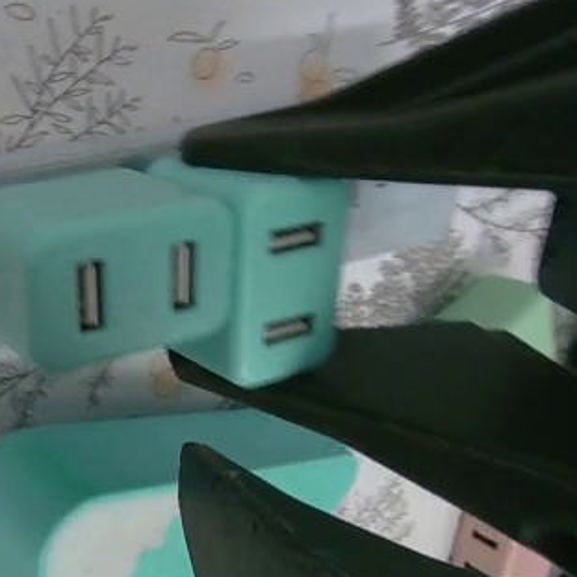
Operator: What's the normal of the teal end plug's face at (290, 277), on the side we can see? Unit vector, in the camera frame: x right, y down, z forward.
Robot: (0.67, 0.30, -0.67)
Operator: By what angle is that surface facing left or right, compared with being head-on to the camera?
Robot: Right by 45 degrees.
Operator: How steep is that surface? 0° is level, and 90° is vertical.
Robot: 2 degrees.
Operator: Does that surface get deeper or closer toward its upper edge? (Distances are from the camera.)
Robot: Closer.
